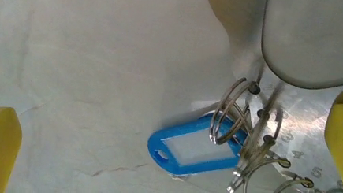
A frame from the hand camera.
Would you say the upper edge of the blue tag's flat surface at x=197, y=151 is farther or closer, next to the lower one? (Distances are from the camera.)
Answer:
Closer
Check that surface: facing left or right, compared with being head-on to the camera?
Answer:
Left
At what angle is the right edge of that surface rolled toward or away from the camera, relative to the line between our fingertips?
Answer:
Toward by 30 degrees
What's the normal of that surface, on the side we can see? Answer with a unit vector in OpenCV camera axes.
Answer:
[-0.49, 0.54, -0.68]
